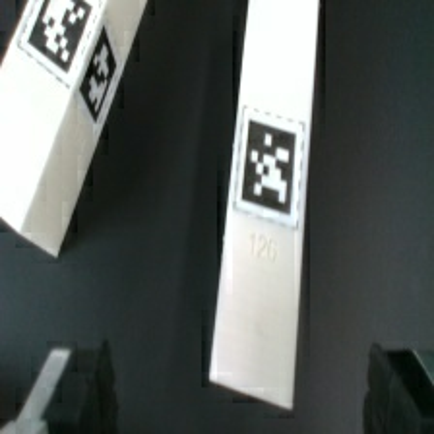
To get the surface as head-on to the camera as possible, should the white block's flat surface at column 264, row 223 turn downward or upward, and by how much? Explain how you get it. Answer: Normal (right, down, forward): [0.01, -0.27, -0.96]
Result: turn it down by 15 degrees
